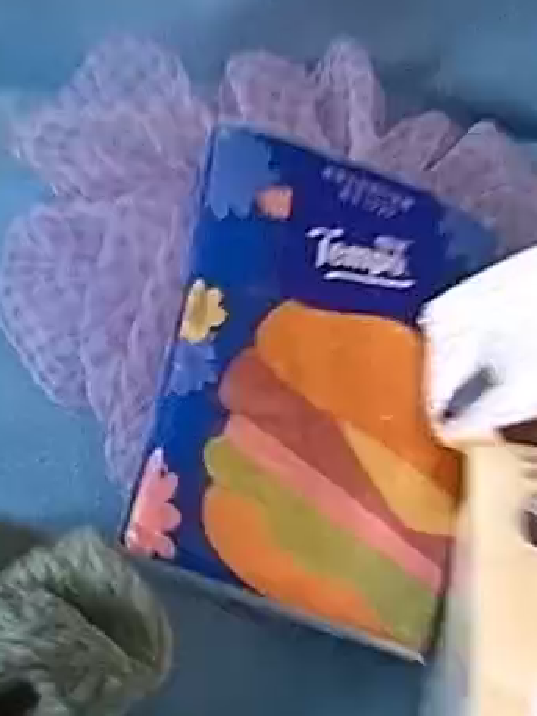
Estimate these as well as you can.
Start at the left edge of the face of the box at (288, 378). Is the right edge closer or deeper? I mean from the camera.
deeper
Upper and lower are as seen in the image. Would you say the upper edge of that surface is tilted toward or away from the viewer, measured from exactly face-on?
away from the viewer
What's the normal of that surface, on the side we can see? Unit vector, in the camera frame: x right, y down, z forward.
(0.15, -0.27, -0.95)
